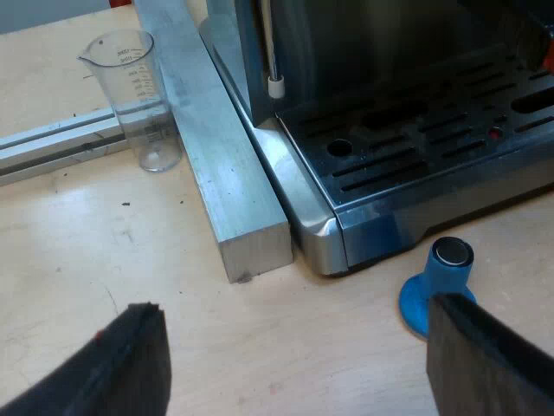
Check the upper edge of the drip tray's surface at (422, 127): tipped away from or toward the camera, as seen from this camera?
away
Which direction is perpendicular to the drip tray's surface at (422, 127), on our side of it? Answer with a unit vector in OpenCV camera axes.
x=-0.09, y=-0.65, z=-0.75
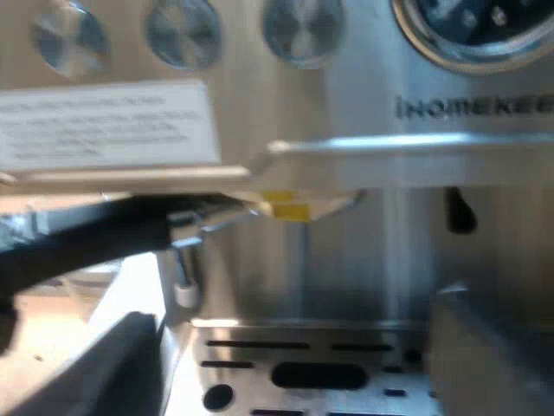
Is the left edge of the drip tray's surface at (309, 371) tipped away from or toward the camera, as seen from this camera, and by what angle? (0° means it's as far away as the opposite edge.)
away by 4°
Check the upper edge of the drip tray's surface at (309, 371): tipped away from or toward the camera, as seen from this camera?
away
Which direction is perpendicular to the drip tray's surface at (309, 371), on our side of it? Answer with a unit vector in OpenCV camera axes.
x=-0.09, y=-0.82, z=-0.56
